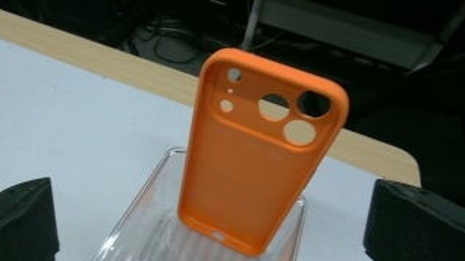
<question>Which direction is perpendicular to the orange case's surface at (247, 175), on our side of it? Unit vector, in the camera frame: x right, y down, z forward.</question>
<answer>[-0.33, 0.54, -0.77]</answer>
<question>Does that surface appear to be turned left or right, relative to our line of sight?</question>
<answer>left</answer>
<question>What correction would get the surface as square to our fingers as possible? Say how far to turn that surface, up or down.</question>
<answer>turn it 27 degrees up</answer>
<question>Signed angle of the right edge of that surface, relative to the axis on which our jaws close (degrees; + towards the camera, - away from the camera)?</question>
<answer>26</answer>
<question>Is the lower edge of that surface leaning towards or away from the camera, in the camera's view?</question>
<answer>away from the camera</answer>
